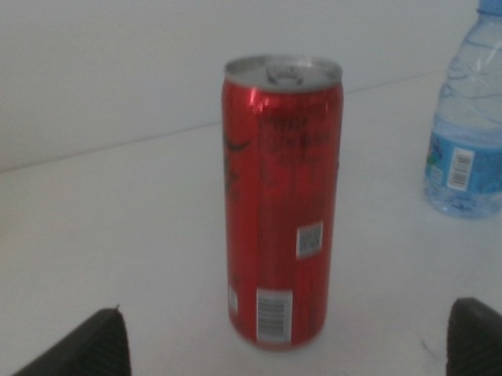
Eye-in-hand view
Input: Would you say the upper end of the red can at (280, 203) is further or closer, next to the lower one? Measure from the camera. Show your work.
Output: Ends: upper (281, 56); lower (279, 348)
Axis, lower to upper (right, down, forward): x=-0.02, y=-0.87, z=-0.50
Result: Closer
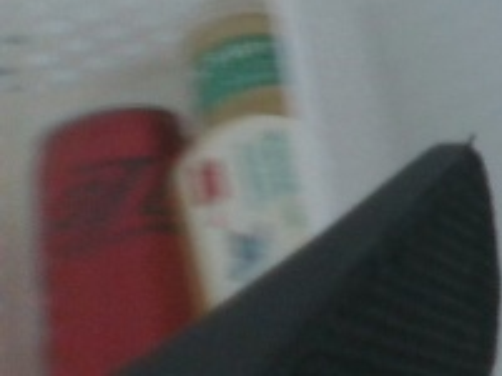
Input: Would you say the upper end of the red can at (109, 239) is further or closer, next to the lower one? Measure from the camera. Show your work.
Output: Ends: upper (100, 110); lower (119, 372)
Axis, lower to upper (right, down, forward): x=-0.15, y=-0.76, z=0.63
Result: Further
